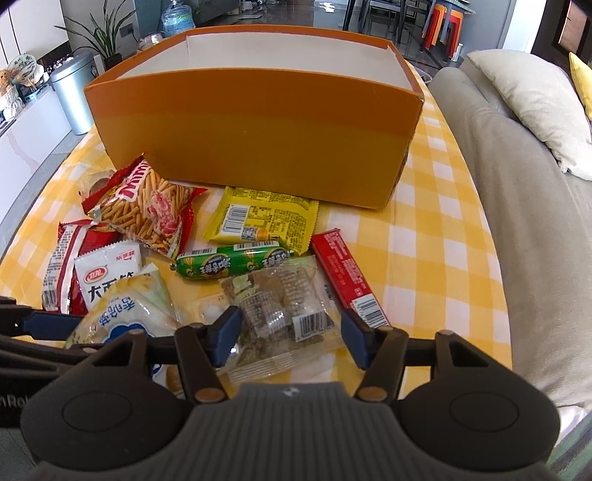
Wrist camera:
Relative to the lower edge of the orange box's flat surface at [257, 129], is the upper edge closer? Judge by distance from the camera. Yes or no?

Yes

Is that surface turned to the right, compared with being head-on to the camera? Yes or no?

No

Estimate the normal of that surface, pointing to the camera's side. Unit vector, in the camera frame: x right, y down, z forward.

x=-0.18, y=0.79, z=-0.59

